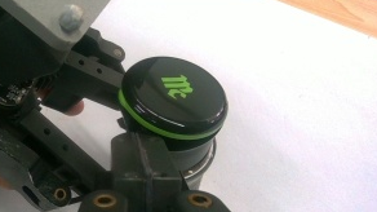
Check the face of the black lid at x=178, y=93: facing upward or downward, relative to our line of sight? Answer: Upward
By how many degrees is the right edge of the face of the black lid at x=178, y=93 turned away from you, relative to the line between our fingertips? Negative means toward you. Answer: 1
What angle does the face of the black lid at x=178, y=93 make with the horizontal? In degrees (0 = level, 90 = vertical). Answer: 9 degrees
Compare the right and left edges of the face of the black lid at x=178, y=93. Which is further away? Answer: The right edge
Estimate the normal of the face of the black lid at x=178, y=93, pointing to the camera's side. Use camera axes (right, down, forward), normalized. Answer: [0.23, -0.65, -0.72]
